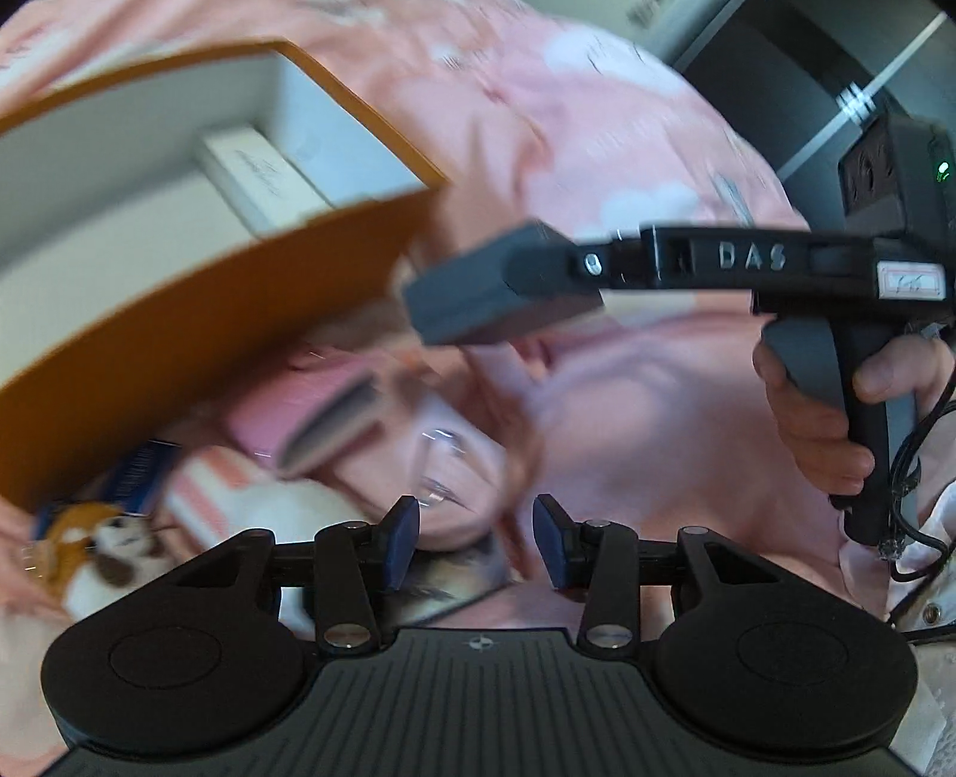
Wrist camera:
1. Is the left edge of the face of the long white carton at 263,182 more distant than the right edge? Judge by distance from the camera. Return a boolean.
false
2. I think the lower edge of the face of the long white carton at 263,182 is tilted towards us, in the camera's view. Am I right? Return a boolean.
true
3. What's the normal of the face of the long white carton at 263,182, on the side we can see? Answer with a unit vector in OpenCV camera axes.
[0.49, -0.44, -0.76]
